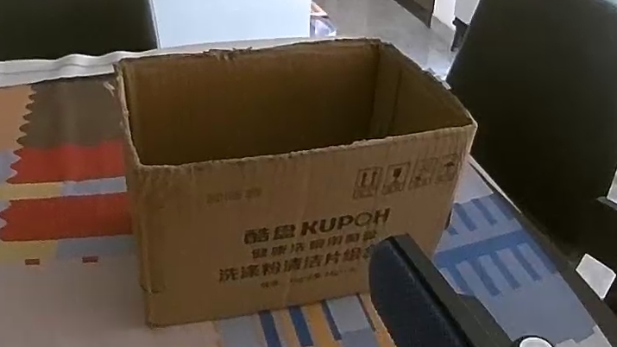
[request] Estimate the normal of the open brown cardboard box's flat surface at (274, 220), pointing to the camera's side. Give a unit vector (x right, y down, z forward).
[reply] x=0.32, y=0.60, z=-0.73
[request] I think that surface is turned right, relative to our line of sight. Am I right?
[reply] yes
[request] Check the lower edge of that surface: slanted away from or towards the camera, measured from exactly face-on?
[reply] away
